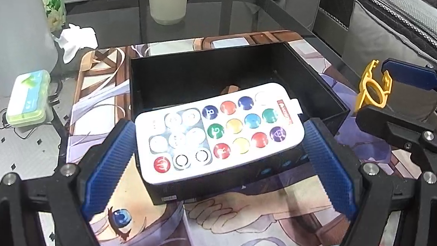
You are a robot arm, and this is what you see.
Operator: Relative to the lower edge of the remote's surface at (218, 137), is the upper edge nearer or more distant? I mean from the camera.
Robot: more distant
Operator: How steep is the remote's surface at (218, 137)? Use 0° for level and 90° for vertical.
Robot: 18°
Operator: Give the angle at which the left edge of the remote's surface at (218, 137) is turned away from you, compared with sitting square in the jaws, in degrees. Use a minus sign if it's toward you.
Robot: 0
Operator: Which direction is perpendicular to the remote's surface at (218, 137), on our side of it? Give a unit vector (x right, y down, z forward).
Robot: x=0.00, y=-0.38, z=-0.93
